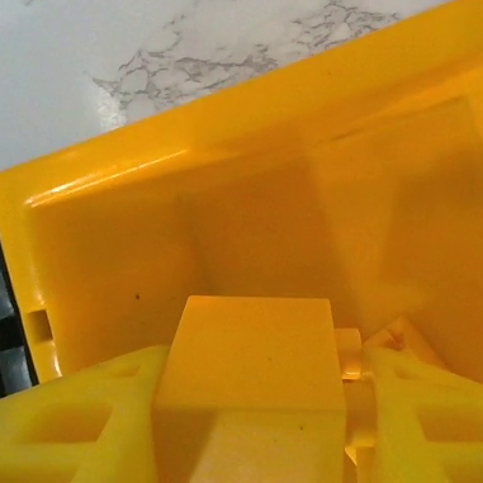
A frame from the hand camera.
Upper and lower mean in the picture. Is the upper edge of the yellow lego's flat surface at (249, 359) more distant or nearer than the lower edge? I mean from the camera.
more distant
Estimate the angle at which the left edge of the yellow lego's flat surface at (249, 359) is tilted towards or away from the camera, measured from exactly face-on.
away from the camera by 1°
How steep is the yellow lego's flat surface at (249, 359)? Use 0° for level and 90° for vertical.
68°
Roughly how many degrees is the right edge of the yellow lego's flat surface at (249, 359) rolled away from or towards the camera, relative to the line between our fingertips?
0°
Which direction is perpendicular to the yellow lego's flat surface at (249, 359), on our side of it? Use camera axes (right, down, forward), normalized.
(-0.02, -0.87, -0.49)
